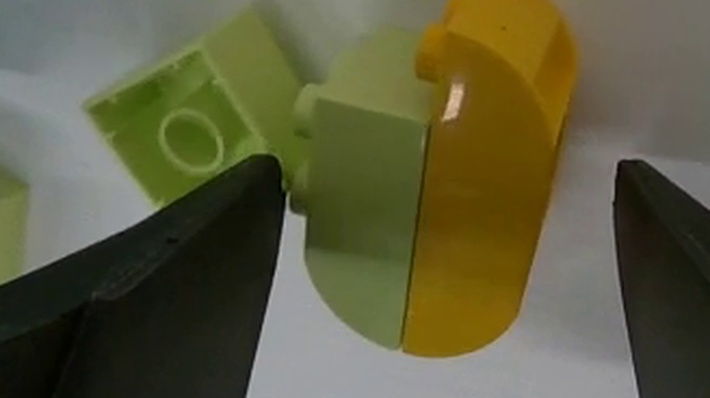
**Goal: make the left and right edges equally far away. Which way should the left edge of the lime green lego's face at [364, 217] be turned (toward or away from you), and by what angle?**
turn it toward me by 26°

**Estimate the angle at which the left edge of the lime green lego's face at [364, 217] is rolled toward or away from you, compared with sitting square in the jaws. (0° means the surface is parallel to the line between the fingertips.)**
away by 15°

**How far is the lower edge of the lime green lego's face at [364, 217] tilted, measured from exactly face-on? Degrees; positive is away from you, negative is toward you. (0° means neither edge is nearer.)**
32

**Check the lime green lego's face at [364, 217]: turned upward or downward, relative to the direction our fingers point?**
up

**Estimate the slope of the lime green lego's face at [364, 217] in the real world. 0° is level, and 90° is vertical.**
3°

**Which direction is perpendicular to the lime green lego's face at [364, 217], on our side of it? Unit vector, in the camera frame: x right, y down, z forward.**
[-0.39, 0.48, -0.79]

